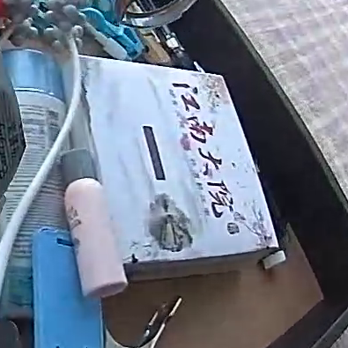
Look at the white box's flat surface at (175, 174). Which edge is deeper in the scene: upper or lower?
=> The upper edge
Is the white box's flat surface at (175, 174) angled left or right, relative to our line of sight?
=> Right
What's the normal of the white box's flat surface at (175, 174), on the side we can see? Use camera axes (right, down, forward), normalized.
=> x=0.58, y=-0.42, z=-0.70
